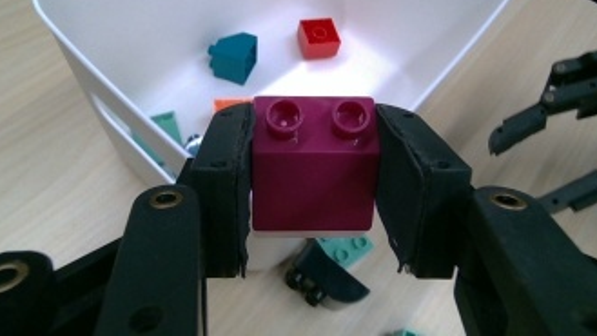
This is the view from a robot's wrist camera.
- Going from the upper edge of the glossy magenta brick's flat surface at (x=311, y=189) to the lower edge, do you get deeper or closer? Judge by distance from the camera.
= Deeper
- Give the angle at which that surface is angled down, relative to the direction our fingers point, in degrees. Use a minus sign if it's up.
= 4
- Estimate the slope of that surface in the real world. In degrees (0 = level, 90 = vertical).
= 55°
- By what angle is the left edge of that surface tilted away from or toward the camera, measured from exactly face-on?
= 5° toward
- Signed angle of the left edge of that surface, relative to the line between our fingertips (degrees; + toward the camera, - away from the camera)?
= 0
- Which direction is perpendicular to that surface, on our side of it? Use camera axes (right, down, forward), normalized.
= x=0.04, y=0.49, z=-0.87
